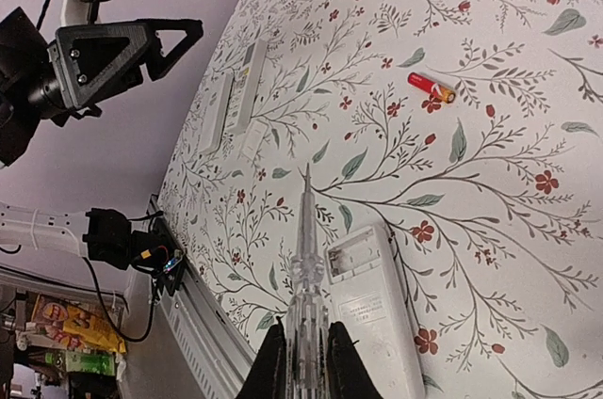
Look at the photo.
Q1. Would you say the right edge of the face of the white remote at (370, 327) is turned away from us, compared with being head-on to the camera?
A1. no

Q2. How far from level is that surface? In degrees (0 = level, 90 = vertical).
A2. 1°

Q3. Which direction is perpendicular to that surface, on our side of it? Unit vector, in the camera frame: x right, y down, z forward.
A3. [-0.74, -0.21, -0.64]

